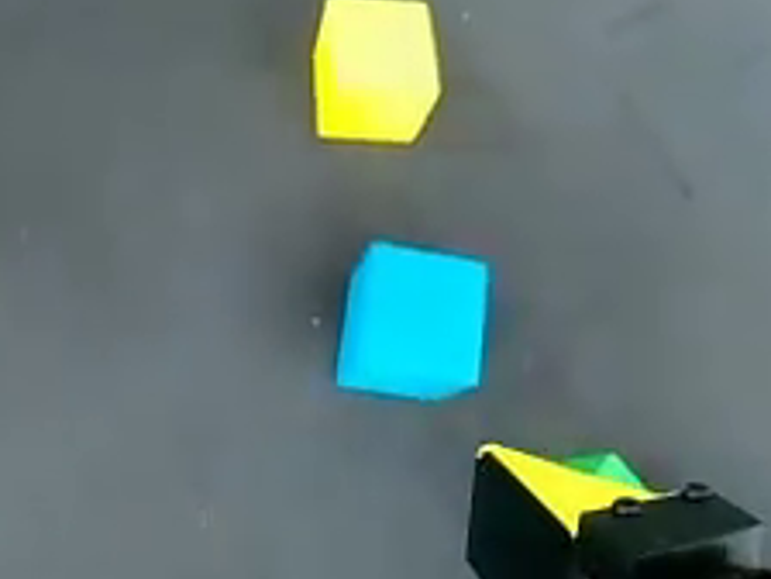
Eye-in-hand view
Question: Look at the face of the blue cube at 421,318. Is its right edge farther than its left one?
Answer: Yes.

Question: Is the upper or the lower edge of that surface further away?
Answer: Upper.

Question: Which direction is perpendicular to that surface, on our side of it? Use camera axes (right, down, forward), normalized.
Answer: [0.21, -0.25, -0.94]

